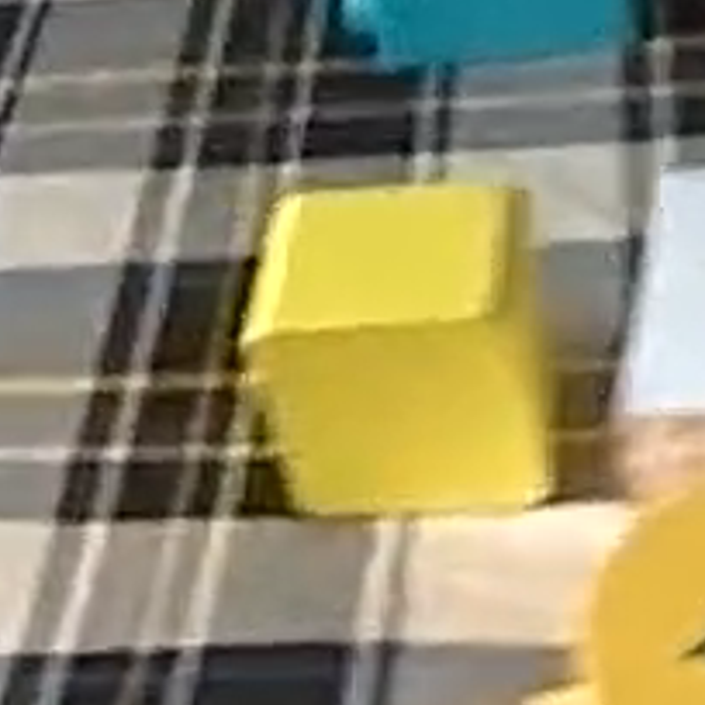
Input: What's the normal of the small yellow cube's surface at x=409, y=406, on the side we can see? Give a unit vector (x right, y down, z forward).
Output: [-0.14, 0.61, -0.78]
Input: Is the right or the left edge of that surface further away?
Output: Left.
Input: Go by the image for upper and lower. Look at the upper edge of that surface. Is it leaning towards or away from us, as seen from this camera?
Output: Towards.
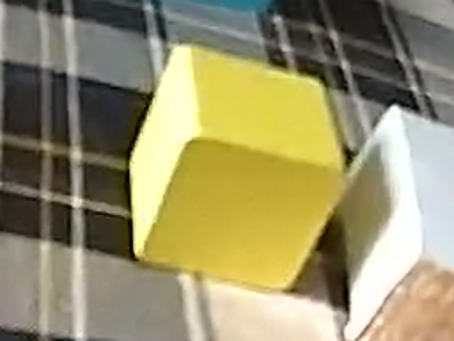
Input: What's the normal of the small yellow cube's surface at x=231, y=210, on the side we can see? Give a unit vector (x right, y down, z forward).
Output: [0.13, 0.58, -0.80]
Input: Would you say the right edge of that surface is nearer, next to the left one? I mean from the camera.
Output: No.
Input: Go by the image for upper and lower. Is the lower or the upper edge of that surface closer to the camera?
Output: Upper.
